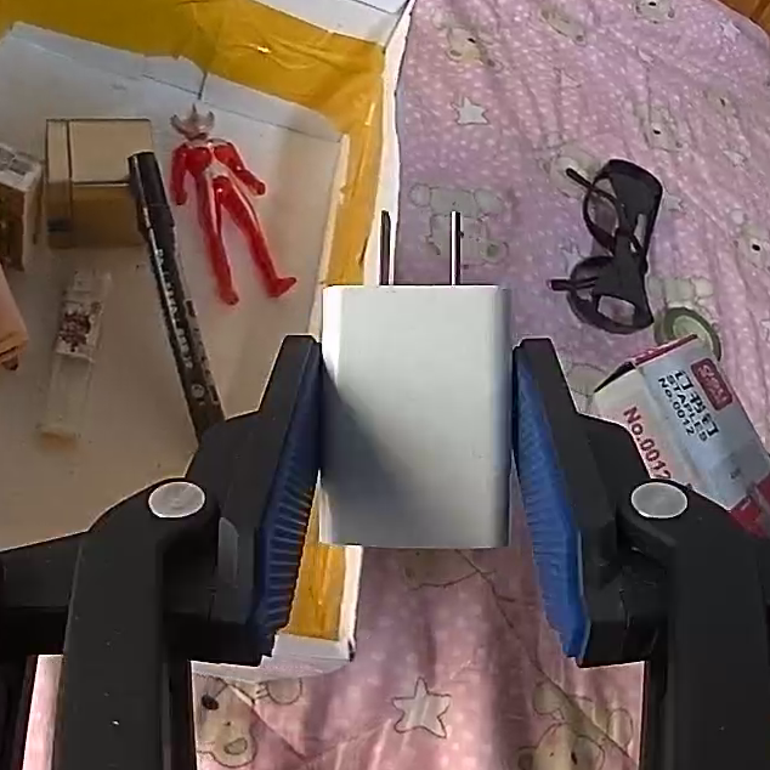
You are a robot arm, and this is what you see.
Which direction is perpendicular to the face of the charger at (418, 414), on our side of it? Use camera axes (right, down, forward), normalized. (-0.12, 0.05, -0.99)
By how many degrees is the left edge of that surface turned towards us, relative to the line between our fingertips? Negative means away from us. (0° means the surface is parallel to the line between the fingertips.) -5
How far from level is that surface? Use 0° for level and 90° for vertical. 39 deg
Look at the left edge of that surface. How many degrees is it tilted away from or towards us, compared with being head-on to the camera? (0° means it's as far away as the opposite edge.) away from us by 4 deg
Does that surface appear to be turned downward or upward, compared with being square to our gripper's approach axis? upward
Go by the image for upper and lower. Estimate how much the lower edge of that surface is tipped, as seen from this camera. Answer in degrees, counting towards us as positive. -5
